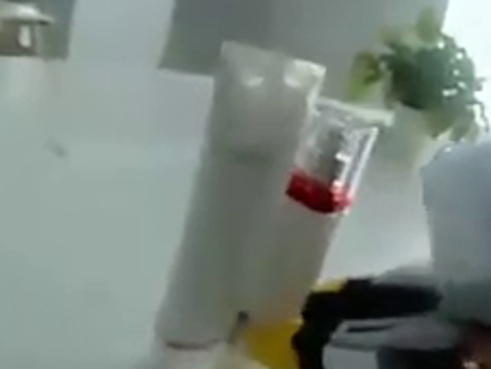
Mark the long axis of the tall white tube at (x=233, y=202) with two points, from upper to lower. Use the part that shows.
(x=274, y=52) and (x=184, y=350)
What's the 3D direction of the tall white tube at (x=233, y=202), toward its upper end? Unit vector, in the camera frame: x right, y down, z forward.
(0.28, -0.91, -0.31)
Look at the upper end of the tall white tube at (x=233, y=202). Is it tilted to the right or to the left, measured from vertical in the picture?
Right.
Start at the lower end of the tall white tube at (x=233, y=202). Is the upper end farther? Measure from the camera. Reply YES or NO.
NO
